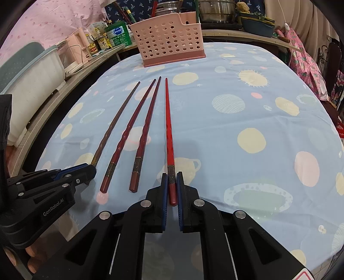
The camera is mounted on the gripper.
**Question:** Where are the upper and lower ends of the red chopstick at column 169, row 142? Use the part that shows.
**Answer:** column 166, row 78 and column 173, row 206

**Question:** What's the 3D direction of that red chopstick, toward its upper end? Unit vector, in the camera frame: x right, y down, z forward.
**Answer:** [-0.05, -0.76, 0.65]

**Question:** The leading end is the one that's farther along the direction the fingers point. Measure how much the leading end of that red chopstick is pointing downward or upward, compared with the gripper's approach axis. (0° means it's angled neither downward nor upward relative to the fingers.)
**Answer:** up by 37°

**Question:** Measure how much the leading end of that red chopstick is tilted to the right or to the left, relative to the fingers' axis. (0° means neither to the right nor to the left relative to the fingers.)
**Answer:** left by 4°

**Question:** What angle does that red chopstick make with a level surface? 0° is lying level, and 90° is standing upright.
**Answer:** 2°

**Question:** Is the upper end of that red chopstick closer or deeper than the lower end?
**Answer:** deeper

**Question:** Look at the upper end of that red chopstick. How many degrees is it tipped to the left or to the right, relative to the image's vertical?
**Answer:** left by 3°

